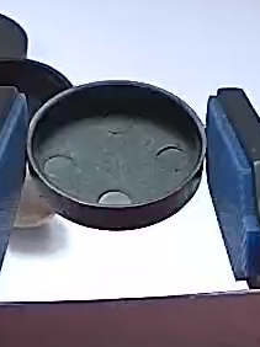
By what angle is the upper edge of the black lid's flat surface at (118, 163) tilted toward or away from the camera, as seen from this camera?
39° away from the camera.
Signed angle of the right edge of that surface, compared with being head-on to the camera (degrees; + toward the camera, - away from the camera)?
2
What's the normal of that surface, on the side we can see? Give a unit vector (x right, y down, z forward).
x=-0.01, y=-0.62, z=-0.79
